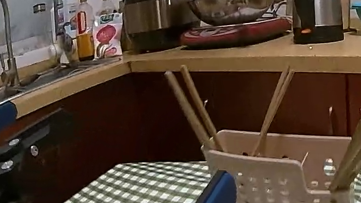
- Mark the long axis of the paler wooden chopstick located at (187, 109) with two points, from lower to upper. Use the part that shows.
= (209, 147) and (167, 70)
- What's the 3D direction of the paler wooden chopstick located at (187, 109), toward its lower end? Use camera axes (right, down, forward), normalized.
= (0.49, 0.87, 0.05)
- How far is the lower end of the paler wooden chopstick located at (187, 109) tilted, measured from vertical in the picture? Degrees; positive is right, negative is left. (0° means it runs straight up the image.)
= 28
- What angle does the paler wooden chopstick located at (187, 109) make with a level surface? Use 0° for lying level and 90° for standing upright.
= 68 deg
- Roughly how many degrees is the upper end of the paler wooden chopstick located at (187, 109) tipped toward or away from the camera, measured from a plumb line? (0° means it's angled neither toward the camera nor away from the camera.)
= away by 13 deg
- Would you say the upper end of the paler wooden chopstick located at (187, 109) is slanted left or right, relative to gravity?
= left
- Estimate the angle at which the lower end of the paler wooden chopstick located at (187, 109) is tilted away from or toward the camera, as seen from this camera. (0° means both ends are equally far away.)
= away by 5 deg
